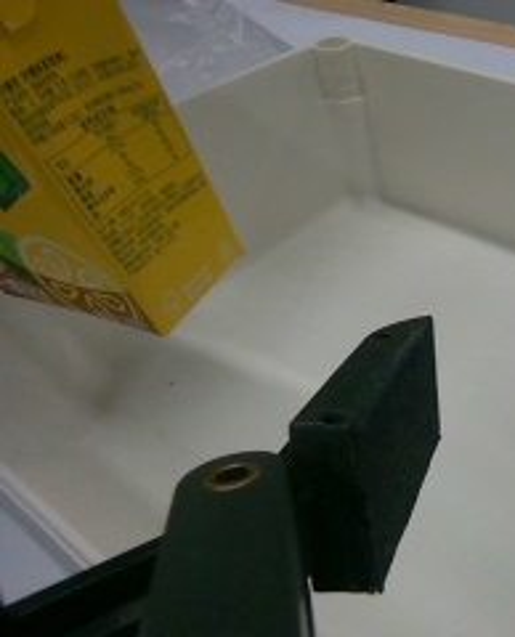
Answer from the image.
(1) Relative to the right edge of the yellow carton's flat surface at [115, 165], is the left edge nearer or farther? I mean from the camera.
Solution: nearer
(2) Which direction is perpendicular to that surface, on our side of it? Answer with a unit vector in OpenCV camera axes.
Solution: x=0.67, y=0.19, z=-0.72
